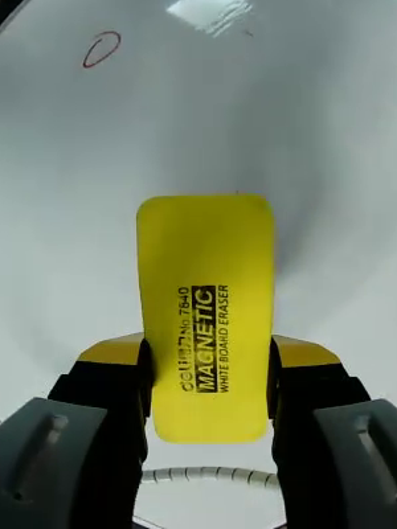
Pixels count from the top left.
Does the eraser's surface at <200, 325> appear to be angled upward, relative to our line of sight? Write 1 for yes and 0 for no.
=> 0
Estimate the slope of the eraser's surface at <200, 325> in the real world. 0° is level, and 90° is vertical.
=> 4 degrees
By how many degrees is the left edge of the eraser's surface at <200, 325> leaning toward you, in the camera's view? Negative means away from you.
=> -3
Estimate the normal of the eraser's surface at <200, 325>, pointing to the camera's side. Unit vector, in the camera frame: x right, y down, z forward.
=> (-0.05, 0.11, -0.99)
